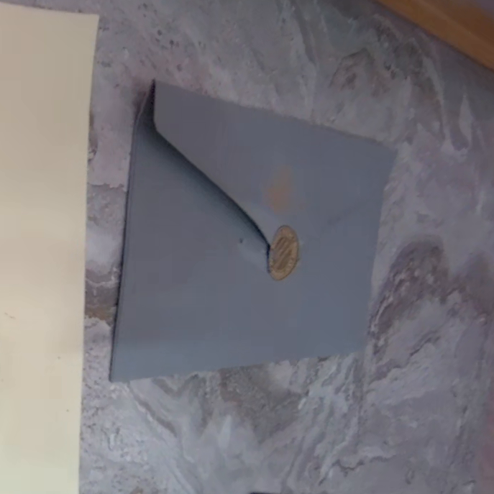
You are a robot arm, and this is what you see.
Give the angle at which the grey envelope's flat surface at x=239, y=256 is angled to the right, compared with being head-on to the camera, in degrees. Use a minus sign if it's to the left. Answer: 64
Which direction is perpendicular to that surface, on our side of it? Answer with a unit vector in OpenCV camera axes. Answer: (0.89, 0.13, -0.43)
